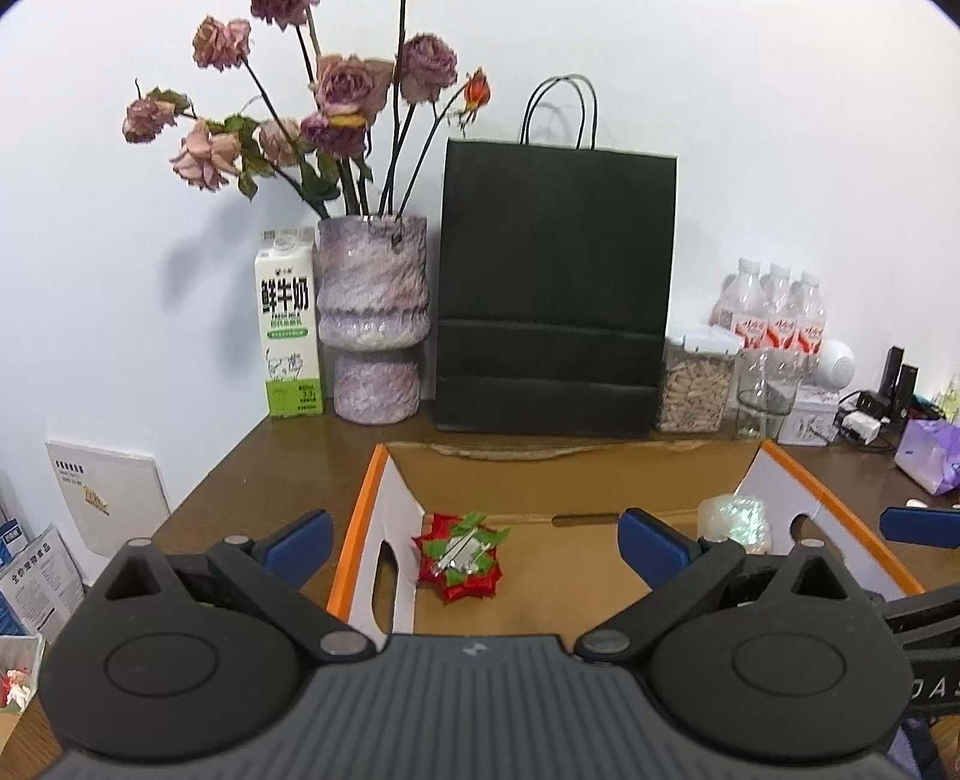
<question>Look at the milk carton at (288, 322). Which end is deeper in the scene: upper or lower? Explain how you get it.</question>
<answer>Ends: upper (282, 228); lower (299, 415)
Axis, lower to upper (right, down, forward): [0.00, -0.95, -0.32]
Result: lower</answer>
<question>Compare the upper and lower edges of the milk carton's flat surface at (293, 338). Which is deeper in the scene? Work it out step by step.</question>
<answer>Normal (right, down, forward): [0.22, 0.32, -0.92]
Result: lower</answer>
